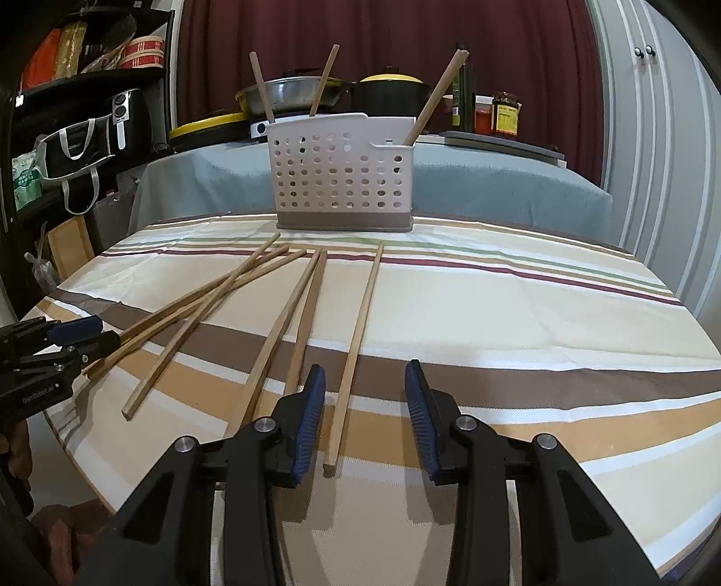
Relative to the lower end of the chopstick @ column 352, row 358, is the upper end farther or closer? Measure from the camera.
Farther.
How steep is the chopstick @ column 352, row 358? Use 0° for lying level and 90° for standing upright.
1 degree.
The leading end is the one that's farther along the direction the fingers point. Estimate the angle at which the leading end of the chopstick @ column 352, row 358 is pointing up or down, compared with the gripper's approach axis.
Up by 19 degrees.
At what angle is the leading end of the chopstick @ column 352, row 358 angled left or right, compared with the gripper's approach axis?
Right by 8 degrees.
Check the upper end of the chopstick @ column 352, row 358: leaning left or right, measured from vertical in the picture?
Right.
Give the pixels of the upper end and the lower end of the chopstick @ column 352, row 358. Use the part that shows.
column 380, row 241 and column 325, row 474
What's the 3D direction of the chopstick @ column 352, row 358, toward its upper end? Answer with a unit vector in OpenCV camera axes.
x=0.15, y=-0.51, z=0.85
